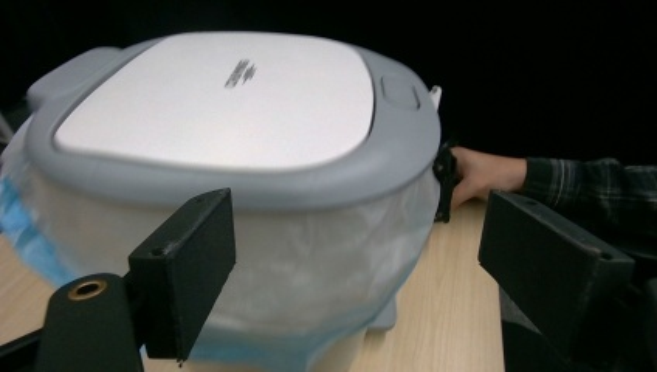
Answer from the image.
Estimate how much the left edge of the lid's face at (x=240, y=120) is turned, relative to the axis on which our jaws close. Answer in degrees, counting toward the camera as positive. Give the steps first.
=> Normal (right, down, forward): (0.05, -0.72, -0.69)
Line between the fingertips: (1.00, 0.00, 0.00)
Result: 3
